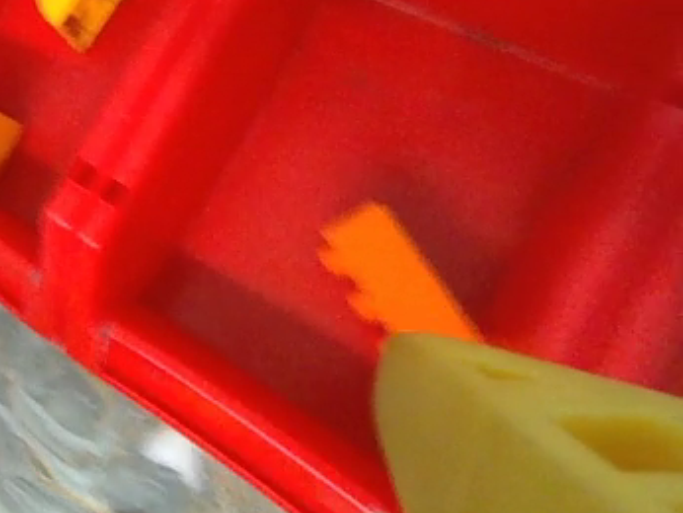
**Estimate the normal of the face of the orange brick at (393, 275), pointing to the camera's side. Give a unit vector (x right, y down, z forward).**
x=-0.03, y=-0.09, z=-1.00

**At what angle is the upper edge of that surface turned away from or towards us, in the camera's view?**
4 deg away from us

